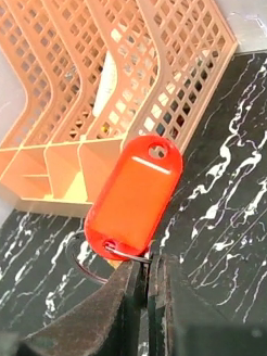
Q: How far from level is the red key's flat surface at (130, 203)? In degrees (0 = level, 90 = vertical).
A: 42 deg
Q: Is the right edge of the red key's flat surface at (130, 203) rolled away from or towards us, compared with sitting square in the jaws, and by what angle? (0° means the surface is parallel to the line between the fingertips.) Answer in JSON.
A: {"direction": "away", "degrees": 2}
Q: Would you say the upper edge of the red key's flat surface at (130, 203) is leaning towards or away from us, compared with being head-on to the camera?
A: away
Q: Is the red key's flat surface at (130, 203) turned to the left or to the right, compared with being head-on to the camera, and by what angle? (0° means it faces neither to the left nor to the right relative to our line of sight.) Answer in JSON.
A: {"direction": "left", "degrees": 1}
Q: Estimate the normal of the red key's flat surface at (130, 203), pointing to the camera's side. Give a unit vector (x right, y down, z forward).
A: x=-0.01, y=-0.41, z=-0.91
